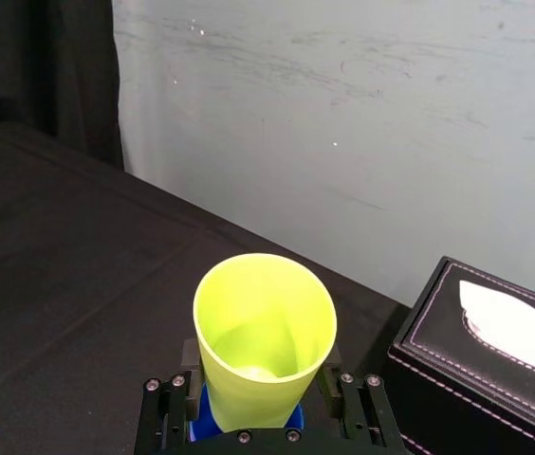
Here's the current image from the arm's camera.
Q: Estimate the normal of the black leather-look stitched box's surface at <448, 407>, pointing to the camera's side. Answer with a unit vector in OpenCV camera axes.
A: x=-0.58, y=0.43, z=-0.69
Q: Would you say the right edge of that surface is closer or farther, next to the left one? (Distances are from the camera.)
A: Closer
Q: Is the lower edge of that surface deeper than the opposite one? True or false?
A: True
